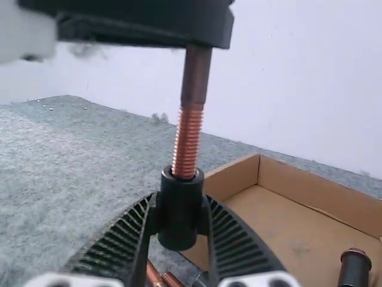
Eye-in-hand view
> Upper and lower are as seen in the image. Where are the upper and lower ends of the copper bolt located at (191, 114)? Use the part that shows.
(200, 46) and (183, 179)
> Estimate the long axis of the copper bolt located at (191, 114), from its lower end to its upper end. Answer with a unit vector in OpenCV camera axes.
(0.12, -0.96, -0.24)
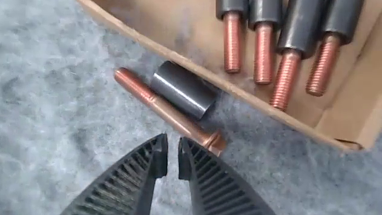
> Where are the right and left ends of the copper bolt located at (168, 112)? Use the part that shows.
(221, 152) and (115, 72)
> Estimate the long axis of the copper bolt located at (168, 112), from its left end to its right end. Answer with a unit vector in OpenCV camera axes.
(0.79, 0.58, -0.19)
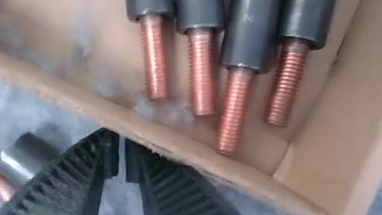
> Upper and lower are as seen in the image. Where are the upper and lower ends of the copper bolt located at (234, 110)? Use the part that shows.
(243, 67) and (225, 154)
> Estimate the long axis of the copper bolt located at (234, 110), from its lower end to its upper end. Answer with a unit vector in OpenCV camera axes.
(0.20, -0.98, -0.09)
